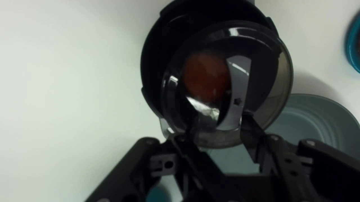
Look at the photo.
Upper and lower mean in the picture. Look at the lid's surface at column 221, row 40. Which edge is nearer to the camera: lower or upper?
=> upper
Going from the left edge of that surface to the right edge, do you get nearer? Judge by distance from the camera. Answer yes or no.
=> no
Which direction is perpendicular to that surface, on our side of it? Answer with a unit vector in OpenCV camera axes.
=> [0.17, 0.50, -0.85]
